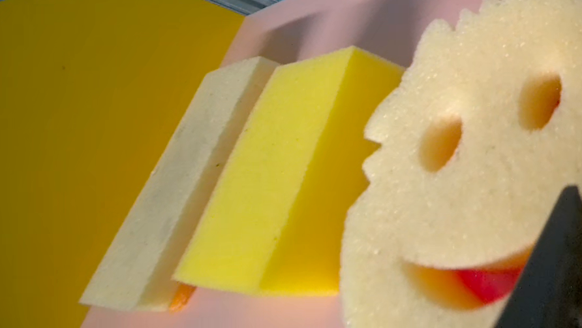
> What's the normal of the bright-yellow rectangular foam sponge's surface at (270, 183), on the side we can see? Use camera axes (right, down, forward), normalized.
[-0.86, -0.28, -0.43]
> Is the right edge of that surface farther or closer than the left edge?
closer
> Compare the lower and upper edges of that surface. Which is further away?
upper
